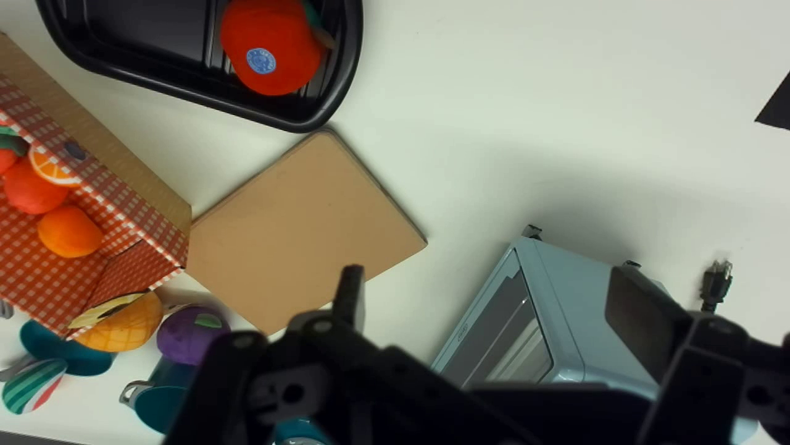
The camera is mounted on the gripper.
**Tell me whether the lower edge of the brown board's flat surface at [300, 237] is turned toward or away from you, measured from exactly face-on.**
away from me

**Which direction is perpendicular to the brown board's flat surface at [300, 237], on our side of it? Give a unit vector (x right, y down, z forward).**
[-0.04, 0.55, -0.83]

